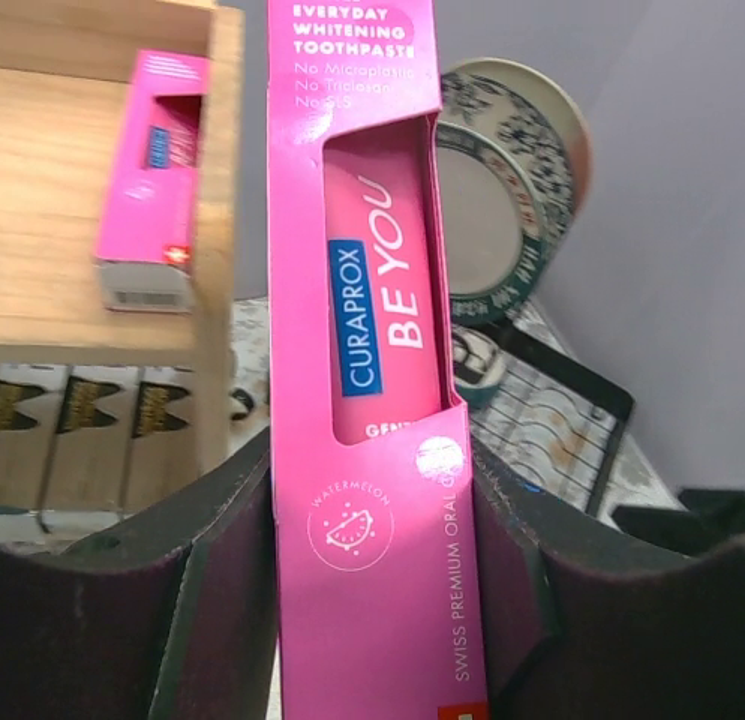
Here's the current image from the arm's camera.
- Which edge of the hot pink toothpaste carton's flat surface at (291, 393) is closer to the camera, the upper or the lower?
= Lower.
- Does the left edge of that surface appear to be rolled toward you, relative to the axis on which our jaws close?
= Yes.
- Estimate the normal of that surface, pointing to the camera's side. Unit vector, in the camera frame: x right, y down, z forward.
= (0.14, -0.21, -0.97)
